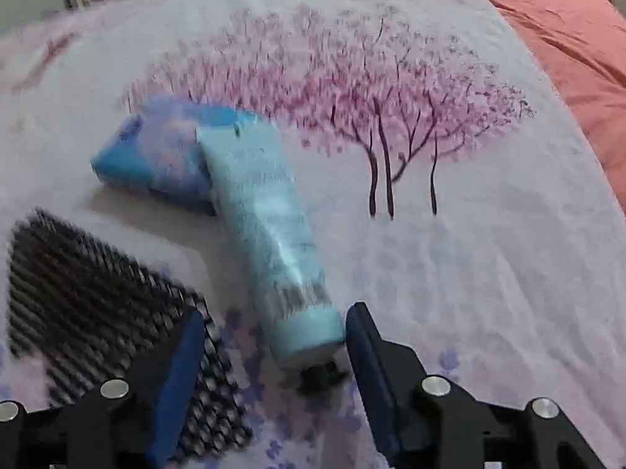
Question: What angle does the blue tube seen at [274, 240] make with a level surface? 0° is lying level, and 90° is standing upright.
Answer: 4°

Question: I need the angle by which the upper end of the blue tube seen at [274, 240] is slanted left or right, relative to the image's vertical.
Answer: 21° left

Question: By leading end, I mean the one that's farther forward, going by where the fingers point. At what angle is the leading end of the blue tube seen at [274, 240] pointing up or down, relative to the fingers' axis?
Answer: 42° up

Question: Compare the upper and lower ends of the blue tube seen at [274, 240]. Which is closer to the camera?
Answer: Lower

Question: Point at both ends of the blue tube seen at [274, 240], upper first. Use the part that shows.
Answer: [227, 116] and [321, 363]

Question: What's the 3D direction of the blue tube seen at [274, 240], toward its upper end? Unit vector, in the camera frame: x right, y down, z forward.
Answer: [-0.36, -0.81, 0.46]

